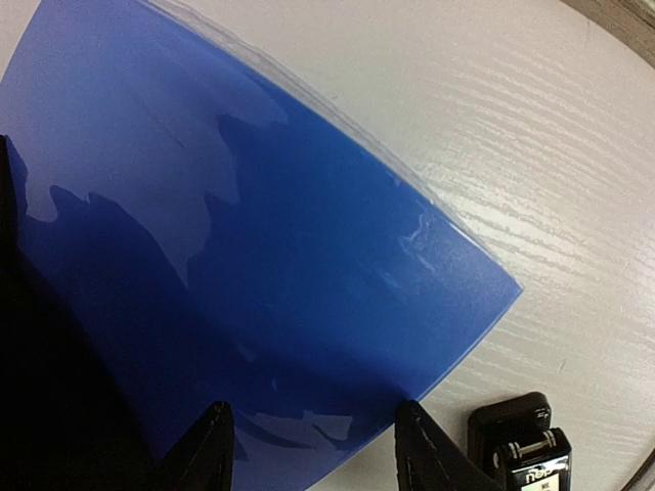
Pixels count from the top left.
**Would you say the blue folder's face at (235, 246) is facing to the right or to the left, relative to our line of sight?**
Left.

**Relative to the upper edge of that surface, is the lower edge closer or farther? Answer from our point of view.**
Farther.

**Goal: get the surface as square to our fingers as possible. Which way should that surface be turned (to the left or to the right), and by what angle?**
Turn it right by 6 deg.

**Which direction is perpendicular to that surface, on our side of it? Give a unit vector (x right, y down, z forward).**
[-0.08, 0.16, -0.98]

